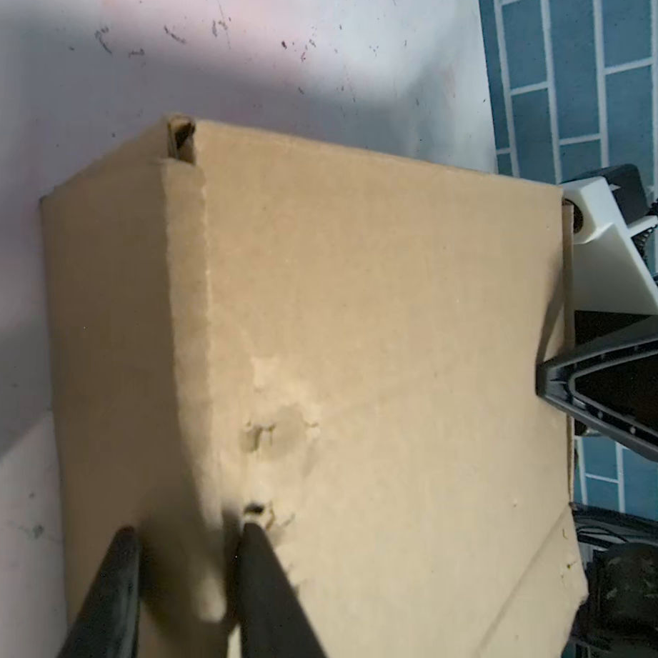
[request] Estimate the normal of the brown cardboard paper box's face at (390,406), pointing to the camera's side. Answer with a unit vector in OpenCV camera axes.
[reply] x=0.83, y=0.06, z=-0.55
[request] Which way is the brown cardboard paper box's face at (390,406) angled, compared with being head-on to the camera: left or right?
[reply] Right.
